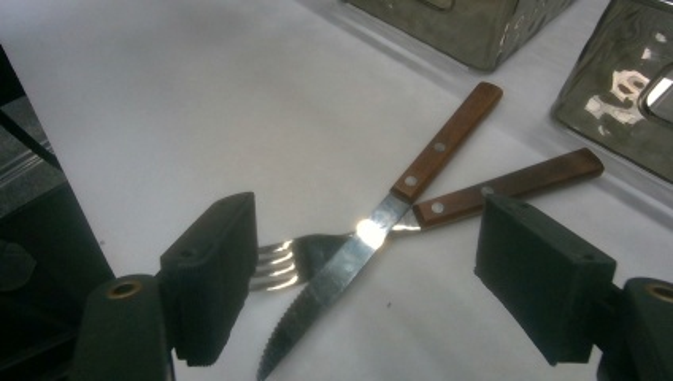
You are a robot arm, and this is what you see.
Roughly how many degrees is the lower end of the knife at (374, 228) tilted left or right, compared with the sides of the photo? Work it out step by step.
Ends: lower (253, 374); upper (493, 84)
Result: Left by 40°

